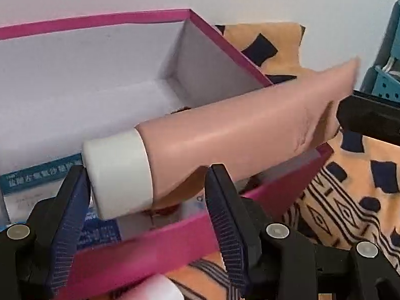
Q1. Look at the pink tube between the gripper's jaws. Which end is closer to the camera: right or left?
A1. The left end

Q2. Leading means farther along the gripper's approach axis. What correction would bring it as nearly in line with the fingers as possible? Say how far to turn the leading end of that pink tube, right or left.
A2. Turn it 71° left

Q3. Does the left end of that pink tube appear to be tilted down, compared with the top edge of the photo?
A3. Yes

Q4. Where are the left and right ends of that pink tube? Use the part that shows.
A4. [89, 187] and [366, 81]

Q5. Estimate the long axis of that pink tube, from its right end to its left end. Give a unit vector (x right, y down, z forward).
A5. x=-0.88, y=0.31, z=-0.36

